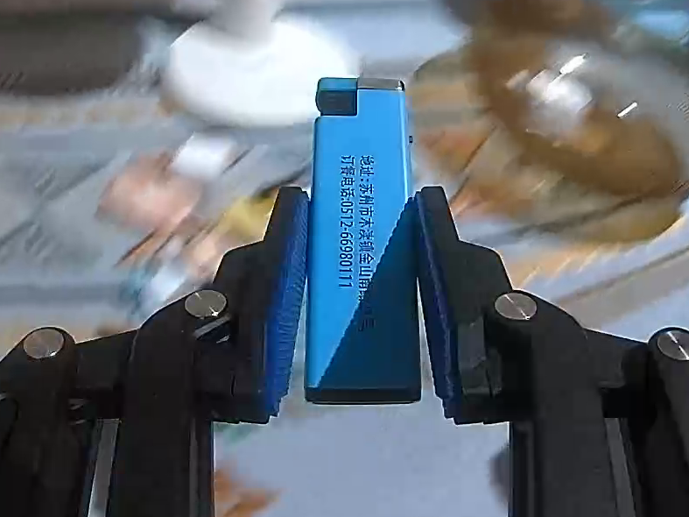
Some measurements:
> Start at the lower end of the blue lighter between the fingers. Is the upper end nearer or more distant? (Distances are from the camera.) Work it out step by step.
Ends: upper (x=359, y=78); lower (x=365, y=403)
Axis, lower to upper (right, down, forward): [0.00, -0.93, 0.36]
Result: more distant
